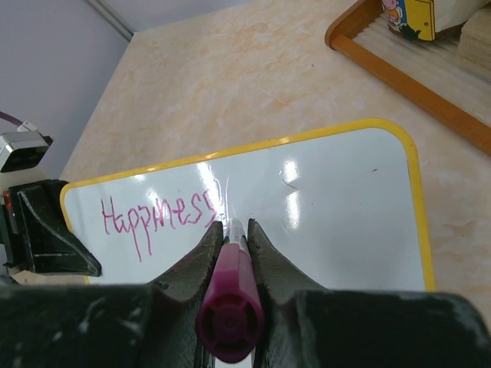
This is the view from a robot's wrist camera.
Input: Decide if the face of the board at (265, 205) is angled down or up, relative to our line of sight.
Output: down
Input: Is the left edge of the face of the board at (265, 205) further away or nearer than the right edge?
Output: further away
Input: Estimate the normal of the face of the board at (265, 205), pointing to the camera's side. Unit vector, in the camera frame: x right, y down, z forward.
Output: [-0.45, 0.19, -0.87]
